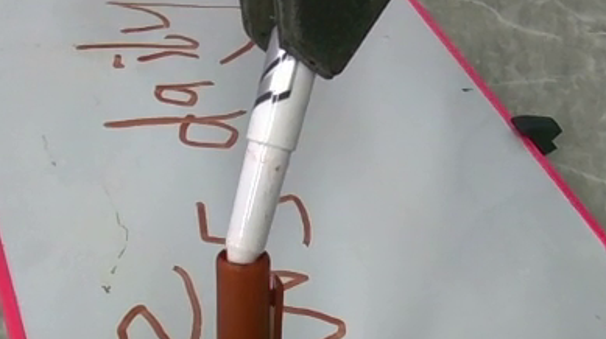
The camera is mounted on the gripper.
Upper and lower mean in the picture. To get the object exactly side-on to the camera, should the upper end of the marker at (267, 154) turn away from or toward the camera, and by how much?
turn it away from the camera by 5°
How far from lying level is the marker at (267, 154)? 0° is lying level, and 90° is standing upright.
31°
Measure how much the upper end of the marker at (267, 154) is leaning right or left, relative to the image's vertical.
right by 15°
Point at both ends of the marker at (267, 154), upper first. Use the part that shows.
(298, 36) and (239, 264)
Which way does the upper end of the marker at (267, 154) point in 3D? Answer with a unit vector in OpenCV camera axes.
x=0.27, y=-0.96, z=-0.09
